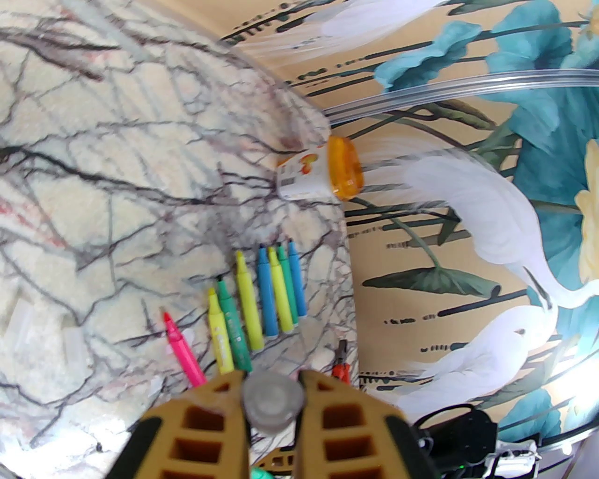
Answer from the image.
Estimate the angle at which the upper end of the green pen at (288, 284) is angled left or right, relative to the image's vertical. 12° left
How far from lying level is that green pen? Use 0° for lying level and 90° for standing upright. 2°
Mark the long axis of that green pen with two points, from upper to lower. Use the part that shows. (280, 242) and (297, 326)
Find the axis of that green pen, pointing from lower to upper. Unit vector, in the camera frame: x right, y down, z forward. x=-0.20, y=-0.98, z=-0.05
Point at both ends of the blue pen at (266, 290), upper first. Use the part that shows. (261, 243) and (272, 337)
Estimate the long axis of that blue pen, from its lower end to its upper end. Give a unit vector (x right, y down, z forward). x=-0.12, y=-0.99, z=0.04
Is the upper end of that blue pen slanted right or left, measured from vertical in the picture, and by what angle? 7° left
